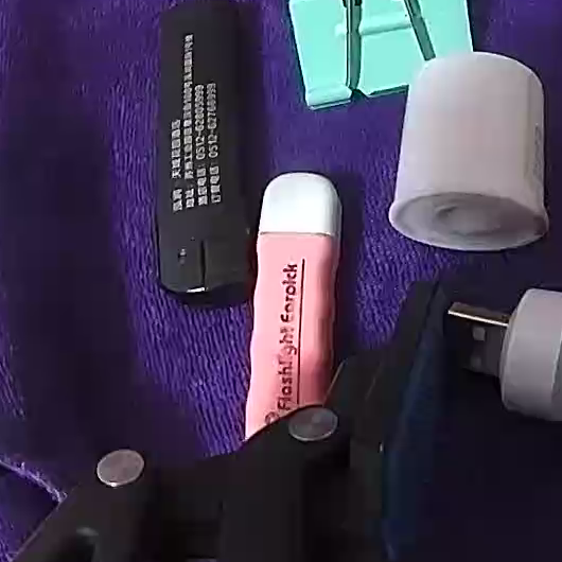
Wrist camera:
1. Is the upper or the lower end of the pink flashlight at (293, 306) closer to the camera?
lower
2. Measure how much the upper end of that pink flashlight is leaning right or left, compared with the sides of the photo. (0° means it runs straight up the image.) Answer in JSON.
{"direction": "right", "degrees": 4}
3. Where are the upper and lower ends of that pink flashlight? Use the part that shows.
(306, 172) and (287, 440)
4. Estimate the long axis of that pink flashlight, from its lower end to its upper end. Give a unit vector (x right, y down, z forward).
(0.11, -0.96, 0.28)
